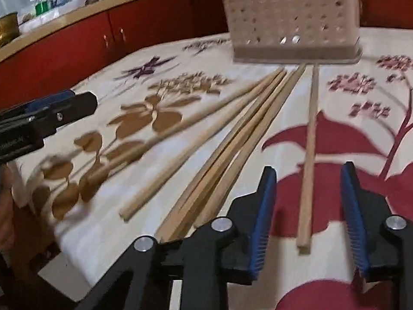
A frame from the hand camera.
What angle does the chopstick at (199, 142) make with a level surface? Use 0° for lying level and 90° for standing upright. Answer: 0 deg
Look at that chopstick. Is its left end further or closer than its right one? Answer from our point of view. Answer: closer
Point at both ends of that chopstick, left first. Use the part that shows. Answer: (122, 218) and (283, 68)
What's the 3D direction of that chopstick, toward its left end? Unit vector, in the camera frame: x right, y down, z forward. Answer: [-0.61, 0.60, -0.52]
